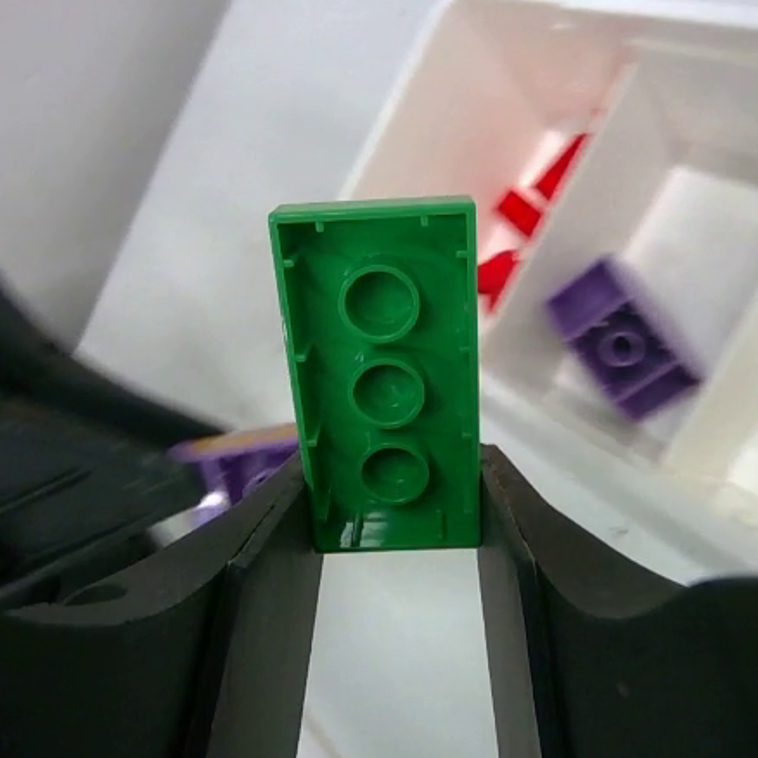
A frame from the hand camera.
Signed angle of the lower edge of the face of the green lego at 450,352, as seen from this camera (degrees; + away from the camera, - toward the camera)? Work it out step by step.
Normal (right, down, forward): [0.01, 0.35, -0.94]
Result: 19
